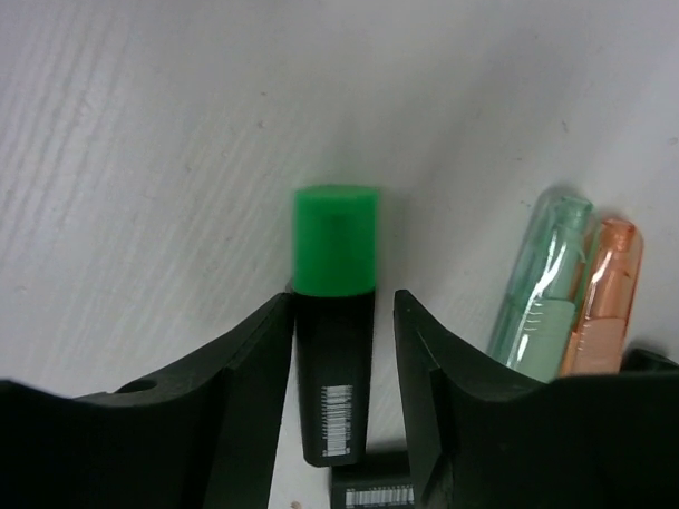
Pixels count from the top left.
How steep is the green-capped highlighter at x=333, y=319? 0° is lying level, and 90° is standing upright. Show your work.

Ends: upper x=335, y=185; lower x=331, y=466
Axis, lower to upper (right, down, forward): [0.02, -0.95, -0.31]
Up: [0.14, 0.34, -0.93]
Result: 2°

